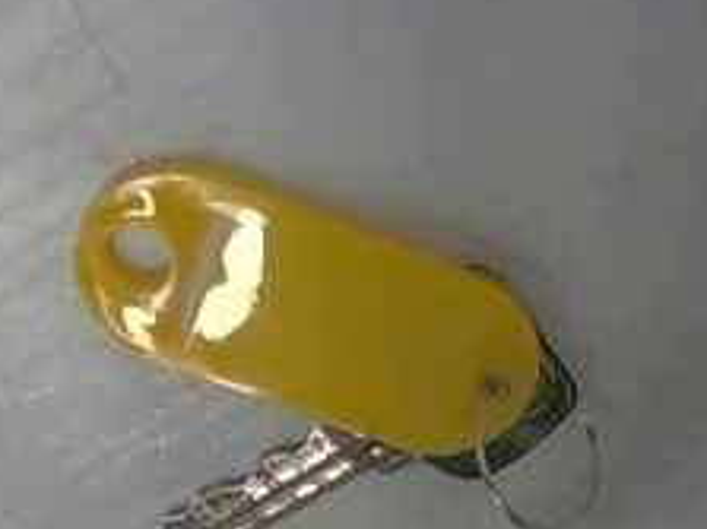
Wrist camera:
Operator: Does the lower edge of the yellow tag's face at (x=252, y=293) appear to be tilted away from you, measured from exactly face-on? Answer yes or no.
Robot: yes
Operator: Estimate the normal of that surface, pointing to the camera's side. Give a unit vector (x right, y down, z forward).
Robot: (-0.04, 0.24, -0.97)
